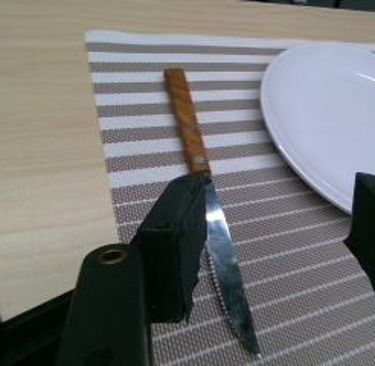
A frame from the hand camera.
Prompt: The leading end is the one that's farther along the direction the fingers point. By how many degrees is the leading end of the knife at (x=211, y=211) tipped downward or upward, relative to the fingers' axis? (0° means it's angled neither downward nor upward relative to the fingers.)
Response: 46 degrees upward

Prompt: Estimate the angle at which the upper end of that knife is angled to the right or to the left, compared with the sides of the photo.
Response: 15 degrees to the left

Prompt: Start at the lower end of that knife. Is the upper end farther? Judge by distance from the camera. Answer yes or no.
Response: Yes

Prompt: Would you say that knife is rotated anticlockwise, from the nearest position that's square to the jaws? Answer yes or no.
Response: Yes

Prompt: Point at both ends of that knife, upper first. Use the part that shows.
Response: (x=174, y=67) and (x=250, y=360)

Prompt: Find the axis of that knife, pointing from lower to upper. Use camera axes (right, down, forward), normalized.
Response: [-0.20, -0.86, 0.47]

